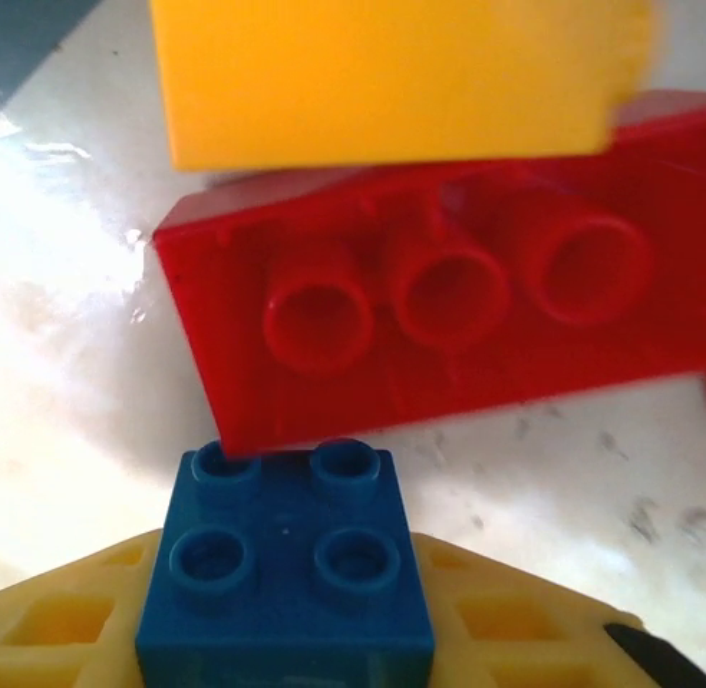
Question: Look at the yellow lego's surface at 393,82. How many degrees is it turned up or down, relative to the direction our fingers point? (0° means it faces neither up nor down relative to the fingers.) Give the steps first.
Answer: Normal (right, down, forward): [0.09, 0.45, -0.89]
Fingers: [-0.11, -0.43, 0.90]
Result: Down by 2°

